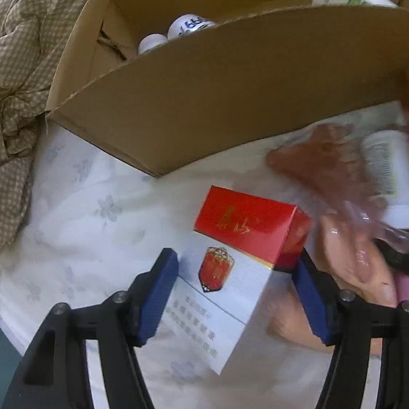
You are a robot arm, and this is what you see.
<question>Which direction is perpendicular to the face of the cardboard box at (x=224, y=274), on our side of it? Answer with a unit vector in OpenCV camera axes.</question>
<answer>x=-0.65, y=-0.34, z=-0.68</answer>
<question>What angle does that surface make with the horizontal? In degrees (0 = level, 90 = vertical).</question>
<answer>27°.</answer>
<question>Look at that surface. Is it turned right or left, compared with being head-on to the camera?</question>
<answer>Left.</answer>
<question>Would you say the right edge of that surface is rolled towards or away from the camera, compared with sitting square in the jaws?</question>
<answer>Towards.</answer>
